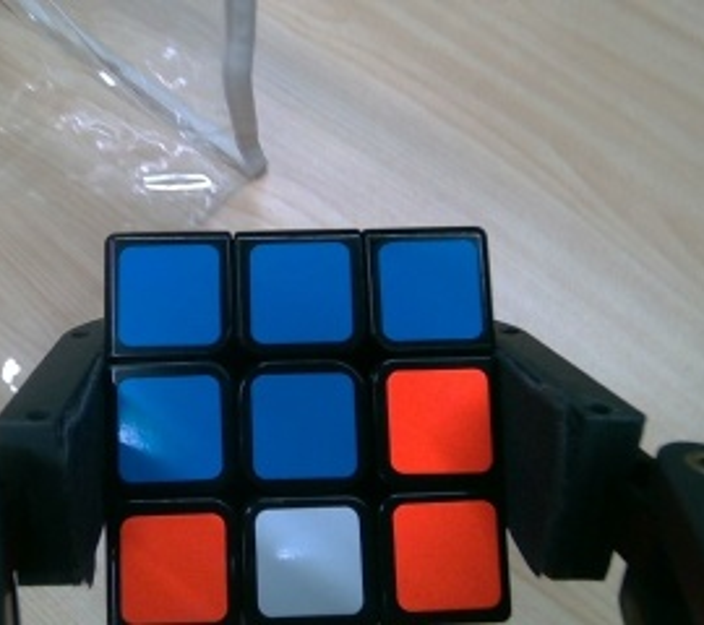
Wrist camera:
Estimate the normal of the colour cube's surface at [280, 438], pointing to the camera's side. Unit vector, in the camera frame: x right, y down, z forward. x=0.20, y=-0.15, z=-0.97
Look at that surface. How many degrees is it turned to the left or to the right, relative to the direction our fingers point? 0 degrees
